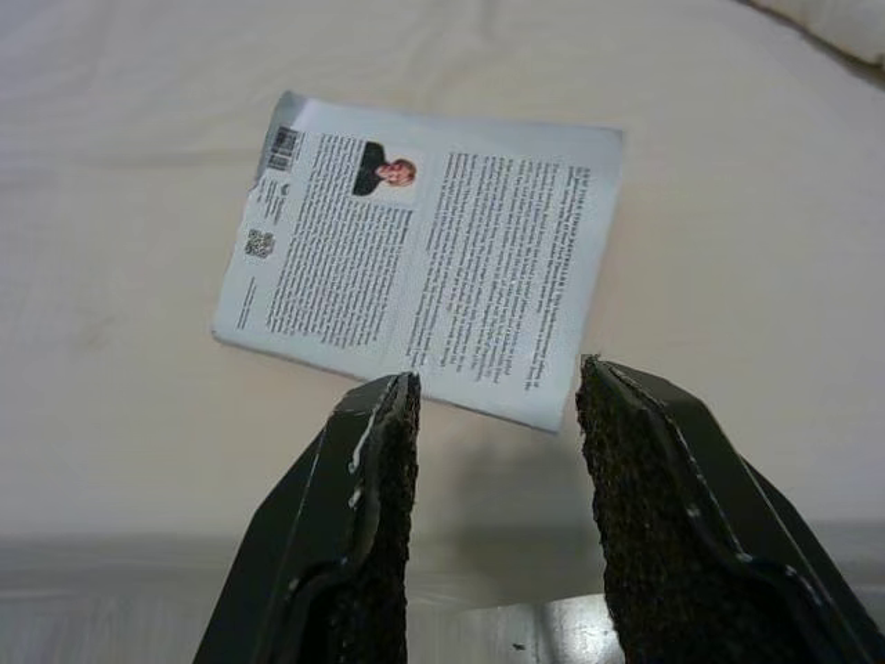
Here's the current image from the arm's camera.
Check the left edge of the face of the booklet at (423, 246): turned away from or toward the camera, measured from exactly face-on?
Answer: Away.
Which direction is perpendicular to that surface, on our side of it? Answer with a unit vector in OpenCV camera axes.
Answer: (-0.39, 0.05, -0.92)
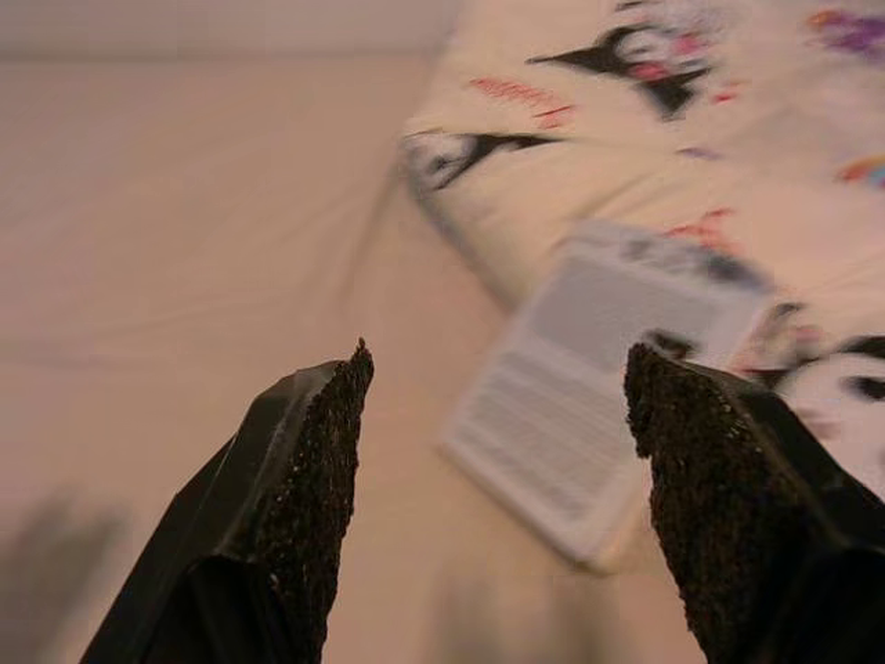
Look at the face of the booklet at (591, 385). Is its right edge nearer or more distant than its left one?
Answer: Nearer.
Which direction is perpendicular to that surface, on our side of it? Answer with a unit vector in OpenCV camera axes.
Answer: (-0.54, -0.44, -0.72)
